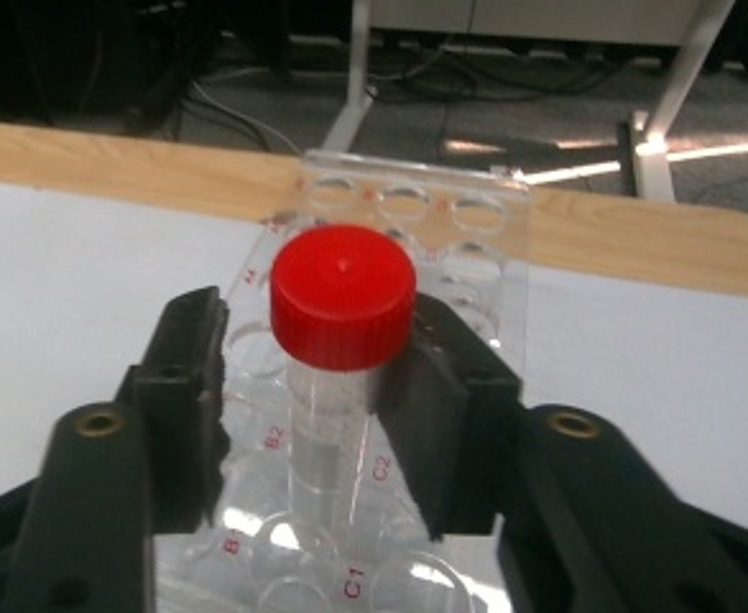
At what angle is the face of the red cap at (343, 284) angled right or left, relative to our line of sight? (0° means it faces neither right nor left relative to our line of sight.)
Right by 8 deg.
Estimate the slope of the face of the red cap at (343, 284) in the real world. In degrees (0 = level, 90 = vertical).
9 deg.
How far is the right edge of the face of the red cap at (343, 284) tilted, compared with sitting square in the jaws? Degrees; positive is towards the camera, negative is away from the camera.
2
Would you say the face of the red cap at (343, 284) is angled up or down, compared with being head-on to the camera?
Up.
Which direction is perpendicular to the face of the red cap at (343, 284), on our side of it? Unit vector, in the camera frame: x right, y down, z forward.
(0.16, -0.57, -0.80)
